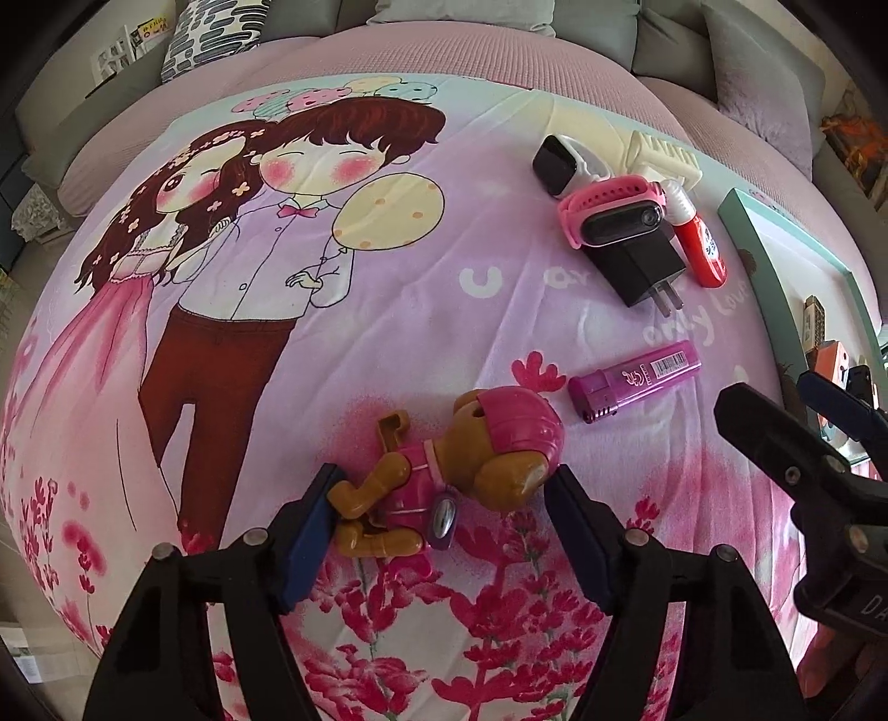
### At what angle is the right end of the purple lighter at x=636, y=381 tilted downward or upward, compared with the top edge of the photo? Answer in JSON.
{"direction": "up", "degrees": 24}

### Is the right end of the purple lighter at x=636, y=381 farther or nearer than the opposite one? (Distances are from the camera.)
farther

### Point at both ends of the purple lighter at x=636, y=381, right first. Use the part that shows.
x=697, y=353 and x=573, y=407

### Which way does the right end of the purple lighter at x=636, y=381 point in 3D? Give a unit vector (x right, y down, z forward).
[0.94, -0.28, 0.17]

